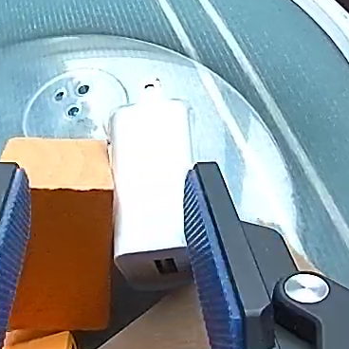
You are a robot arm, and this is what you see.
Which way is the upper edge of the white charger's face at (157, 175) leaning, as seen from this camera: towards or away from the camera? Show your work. Normal (right, down, forward): [-0.06, -0.51, -0.86]
Result: away
